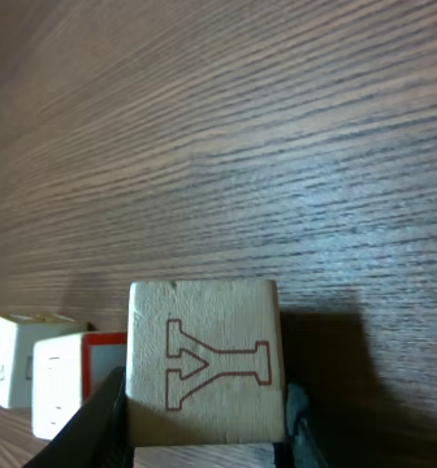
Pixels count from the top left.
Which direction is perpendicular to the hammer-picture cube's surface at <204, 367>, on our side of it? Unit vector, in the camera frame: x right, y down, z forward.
(0.04, -0.31, -0.95)

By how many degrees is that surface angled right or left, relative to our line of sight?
0°.

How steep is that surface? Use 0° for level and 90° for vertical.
46°.

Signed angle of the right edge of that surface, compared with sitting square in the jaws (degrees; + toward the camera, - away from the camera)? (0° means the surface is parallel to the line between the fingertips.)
-1

